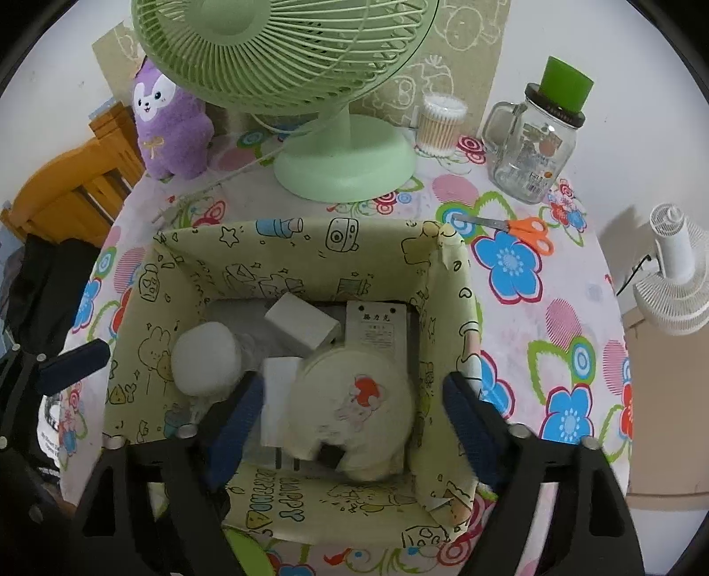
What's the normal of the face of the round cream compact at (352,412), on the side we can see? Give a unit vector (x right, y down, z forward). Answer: [0.04, -0.45, -0.89]
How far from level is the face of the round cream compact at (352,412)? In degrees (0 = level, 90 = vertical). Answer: 3°
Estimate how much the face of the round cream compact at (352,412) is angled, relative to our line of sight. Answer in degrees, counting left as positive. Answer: -2
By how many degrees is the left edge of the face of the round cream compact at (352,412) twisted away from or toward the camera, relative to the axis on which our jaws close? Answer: 2° toward
